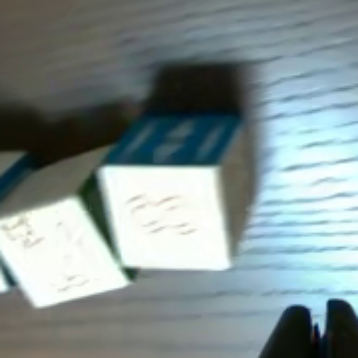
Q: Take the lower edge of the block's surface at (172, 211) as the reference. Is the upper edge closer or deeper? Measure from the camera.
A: closer
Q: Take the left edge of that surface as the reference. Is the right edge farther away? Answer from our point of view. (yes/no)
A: no
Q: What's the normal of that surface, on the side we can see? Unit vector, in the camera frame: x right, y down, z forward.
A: x=-0.27, y=0.47, z=-0.84
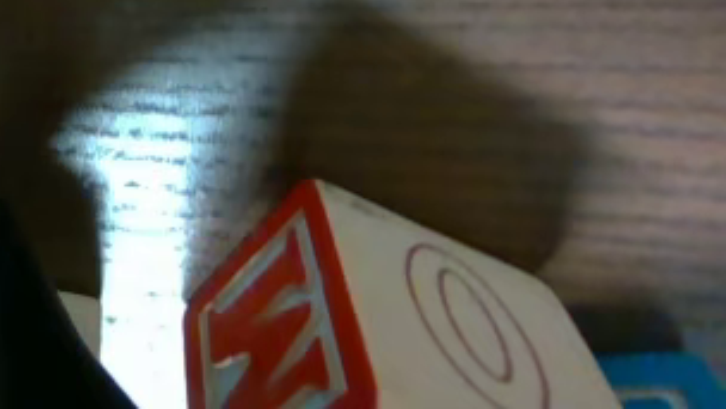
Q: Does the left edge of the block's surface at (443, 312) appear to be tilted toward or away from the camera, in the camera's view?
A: toward
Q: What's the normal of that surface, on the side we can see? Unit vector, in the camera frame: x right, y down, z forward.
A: x=0.60, y=-0.65, z=-0.46
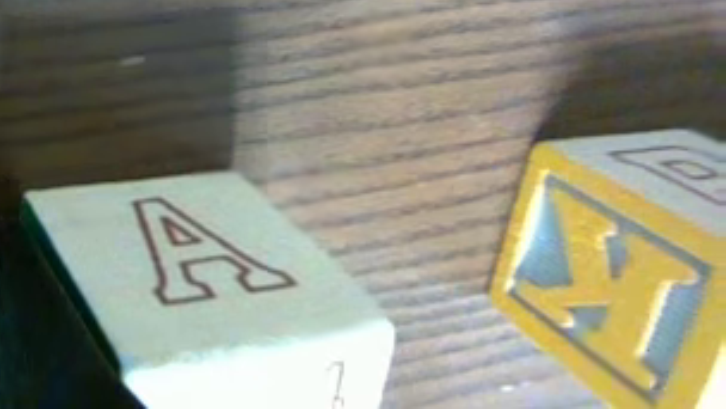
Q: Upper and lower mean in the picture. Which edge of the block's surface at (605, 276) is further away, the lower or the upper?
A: lower
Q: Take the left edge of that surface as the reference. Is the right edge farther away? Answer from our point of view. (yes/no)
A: no
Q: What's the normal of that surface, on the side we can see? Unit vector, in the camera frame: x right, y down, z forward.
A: x=-0.77, y=0.11, z=-0.63
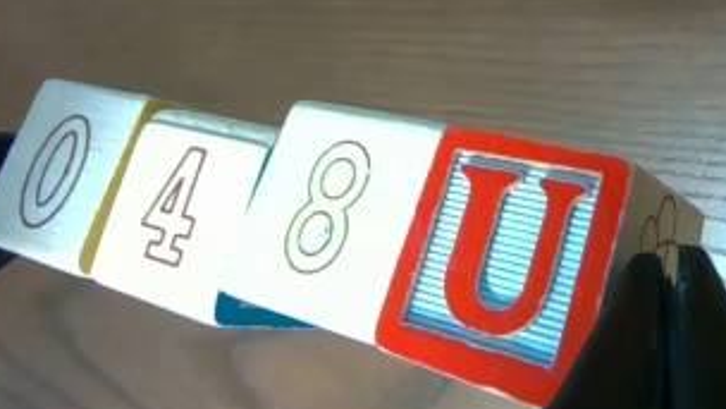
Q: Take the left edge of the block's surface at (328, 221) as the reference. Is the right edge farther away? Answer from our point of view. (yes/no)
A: no
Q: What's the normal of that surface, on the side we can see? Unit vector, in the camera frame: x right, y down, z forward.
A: x=-0.66, y=-0.18, z=-0.73
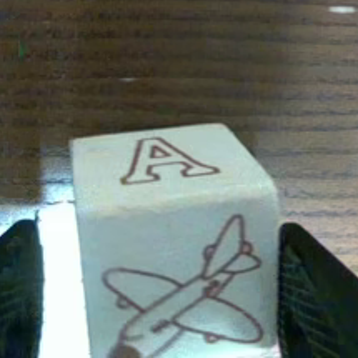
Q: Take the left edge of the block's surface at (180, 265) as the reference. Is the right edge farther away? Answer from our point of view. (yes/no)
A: yes
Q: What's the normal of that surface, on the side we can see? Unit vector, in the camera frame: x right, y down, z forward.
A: x=0.21, y=0.35, z=-0.91
